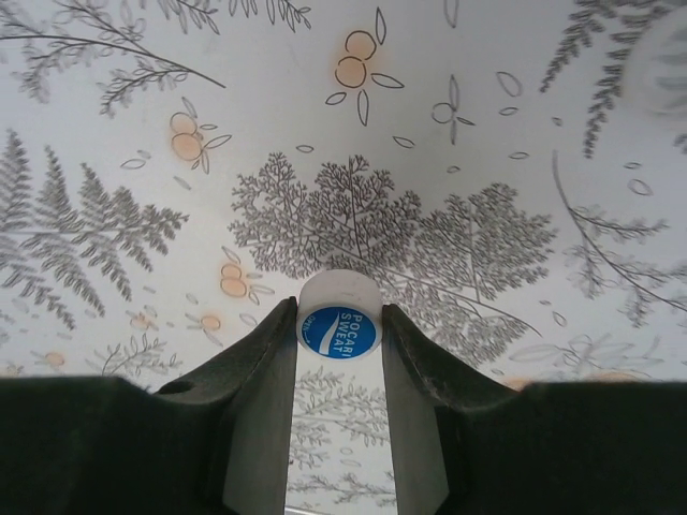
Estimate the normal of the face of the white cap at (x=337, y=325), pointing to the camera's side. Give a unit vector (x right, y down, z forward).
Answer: [-0.01, 0.54, -0.84]
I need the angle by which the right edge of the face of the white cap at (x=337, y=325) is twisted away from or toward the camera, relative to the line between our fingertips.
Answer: 0°
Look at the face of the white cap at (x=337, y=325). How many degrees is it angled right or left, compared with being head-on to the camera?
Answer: 2° left
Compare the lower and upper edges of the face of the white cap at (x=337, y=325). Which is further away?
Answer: Lower
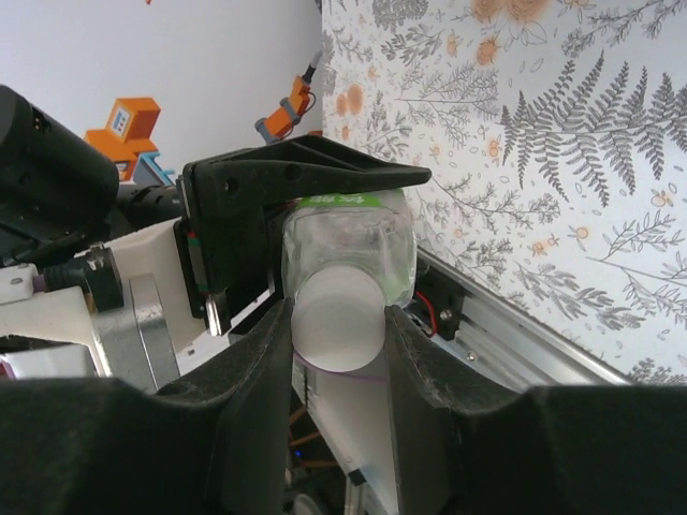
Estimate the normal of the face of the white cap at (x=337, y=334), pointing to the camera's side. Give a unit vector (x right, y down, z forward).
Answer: [0.05, 0.28, -0.96]
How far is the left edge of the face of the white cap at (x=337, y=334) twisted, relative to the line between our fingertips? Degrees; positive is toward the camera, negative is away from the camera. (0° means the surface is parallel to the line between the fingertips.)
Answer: 3
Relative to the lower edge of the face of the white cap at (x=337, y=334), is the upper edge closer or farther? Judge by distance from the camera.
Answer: Closer
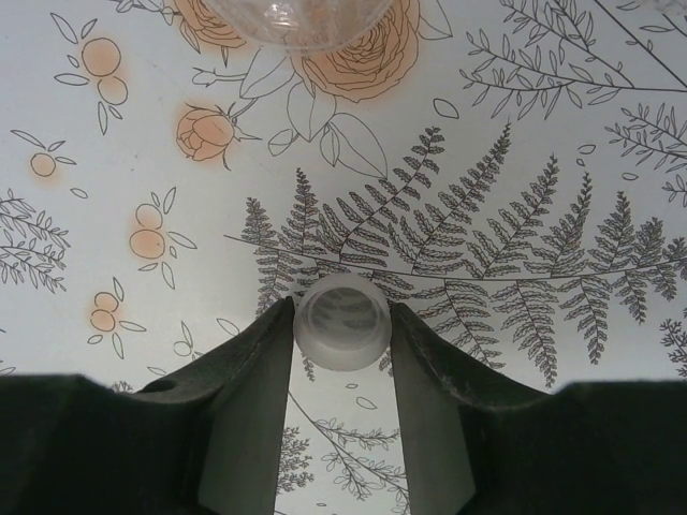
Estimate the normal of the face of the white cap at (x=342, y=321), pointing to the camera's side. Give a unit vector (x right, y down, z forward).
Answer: [-0.04, 0.01, -1.00]
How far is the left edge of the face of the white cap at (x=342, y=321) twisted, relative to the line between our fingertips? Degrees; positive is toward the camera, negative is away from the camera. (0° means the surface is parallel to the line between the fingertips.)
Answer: -2
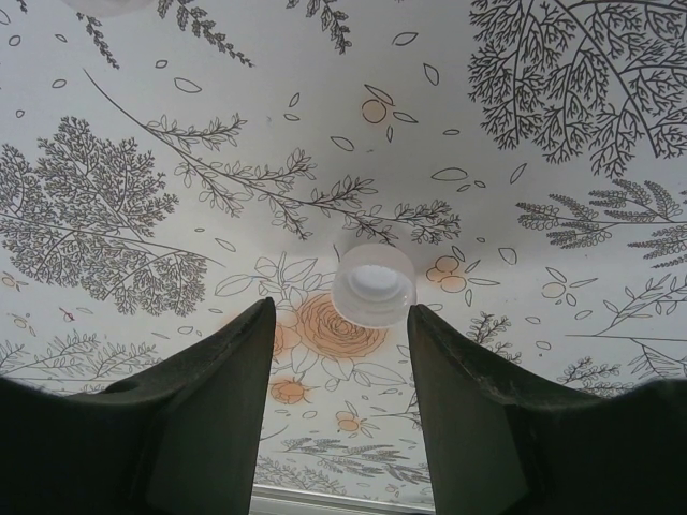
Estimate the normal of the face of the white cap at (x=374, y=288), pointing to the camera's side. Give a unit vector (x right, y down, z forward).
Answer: [-0.07, 0.39, -0.92]
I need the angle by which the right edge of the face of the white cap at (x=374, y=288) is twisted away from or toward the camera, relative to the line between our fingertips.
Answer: 4° toward
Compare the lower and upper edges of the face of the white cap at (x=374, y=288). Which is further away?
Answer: Lower
